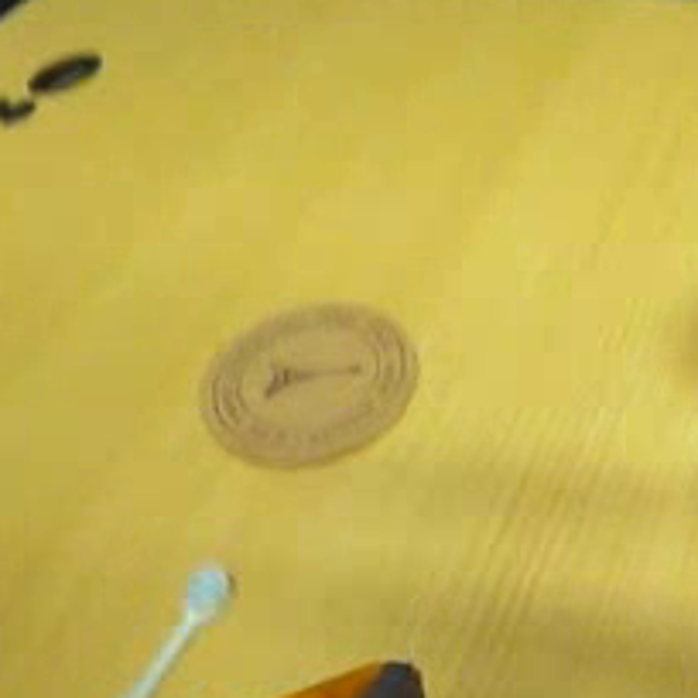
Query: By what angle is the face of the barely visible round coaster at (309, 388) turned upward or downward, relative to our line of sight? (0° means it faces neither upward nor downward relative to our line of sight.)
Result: 43° up
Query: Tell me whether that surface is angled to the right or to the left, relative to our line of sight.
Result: left
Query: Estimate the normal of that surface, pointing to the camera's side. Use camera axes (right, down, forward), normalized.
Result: [-0.26, -0.69, -0.68]
